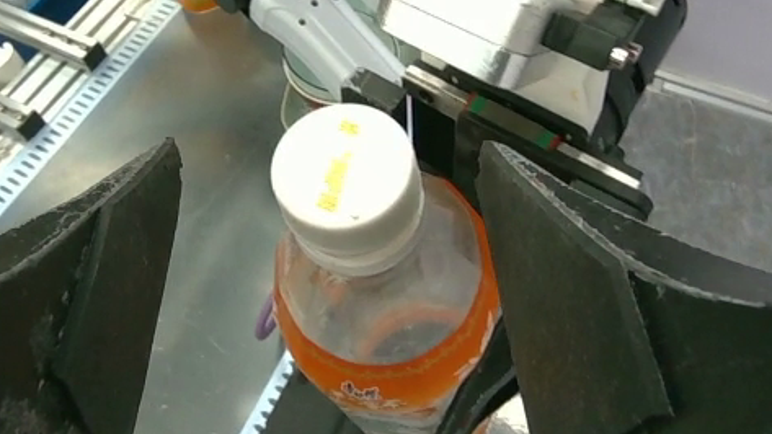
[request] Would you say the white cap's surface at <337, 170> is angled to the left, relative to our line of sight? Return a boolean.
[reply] True
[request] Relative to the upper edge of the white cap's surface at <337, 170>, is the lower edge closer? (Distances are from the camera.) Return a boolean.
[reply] True
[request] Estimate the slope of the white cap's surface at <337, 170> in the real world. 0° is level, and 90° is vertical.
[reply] 3 degrees.
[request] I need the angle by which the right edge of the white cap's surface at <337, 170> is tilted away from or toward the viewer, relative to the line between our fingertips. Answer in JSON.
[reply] {"direction": "toward", "degrees": 9}
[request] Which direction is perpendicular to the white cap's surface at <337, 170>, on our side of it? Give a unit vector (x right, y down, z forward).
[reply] (-0.09, -0.40, -0.91)
